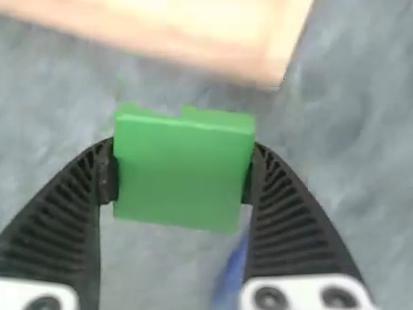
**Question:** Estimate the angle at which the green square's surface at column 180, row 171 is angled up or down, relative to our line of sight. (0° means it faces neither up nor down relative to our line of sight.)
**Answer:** Down by 33 deg.

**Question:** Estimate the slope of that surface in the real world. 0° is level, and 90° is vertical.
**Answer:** 9 deg.

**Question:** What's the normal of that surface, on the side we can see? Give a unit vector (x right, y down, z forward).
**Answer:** x=0.00, y=0.52, z=-0.86

